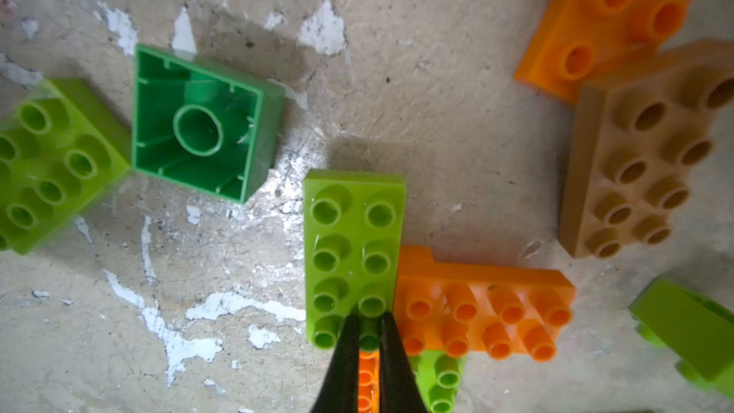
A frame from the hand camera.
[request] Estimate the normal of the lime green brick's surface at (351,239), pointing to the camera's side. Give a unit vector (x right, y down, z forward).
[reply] (-0.02, 0.39, -0.92)
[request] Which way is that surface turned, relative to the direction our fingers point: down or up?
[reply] Up
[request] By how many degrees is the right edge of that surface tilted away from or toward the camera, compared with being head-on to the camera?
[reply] 5° toward
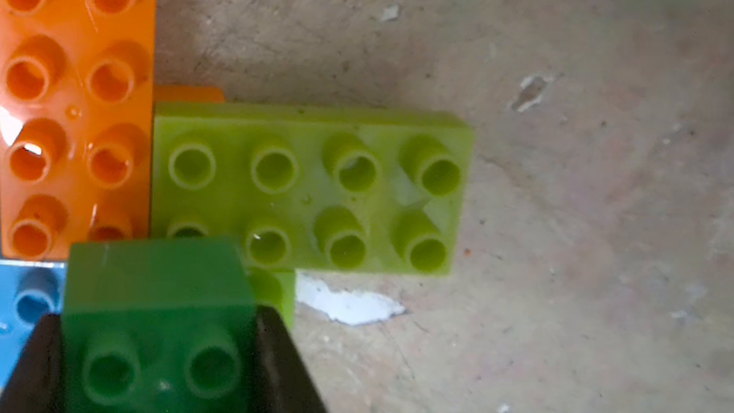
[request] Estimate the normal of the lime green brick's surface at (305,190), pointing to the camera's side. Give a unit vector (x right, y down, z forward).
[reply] (0.33, 0.45, -0.83)
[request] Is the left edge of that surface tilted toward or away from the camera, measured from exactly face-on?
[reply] Toward
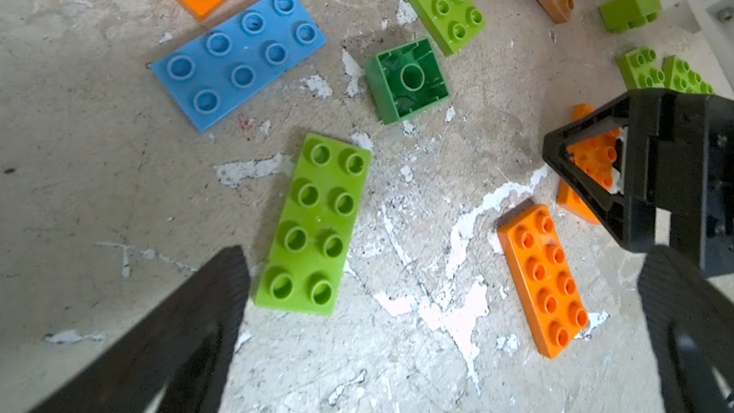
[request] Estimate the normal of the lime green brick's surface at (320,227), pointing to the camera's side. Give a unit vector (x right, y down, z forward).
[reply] (0.33, 0.04, -0.94)
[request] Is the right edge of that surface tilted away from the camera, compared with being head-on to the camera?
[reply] Yes
